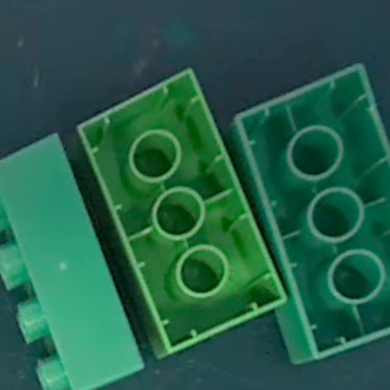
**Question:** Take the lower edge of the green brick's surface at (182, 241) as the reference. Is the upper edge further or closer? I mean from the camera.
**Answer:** further

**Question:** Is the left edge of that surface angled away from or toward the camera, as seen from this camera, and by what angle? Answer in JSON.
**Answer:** {"direction": "toward", "degrees": 12}

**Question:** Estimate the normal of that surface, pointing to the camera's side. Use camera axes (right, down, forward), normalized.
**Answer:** (0.22, -0.23, -0.95)

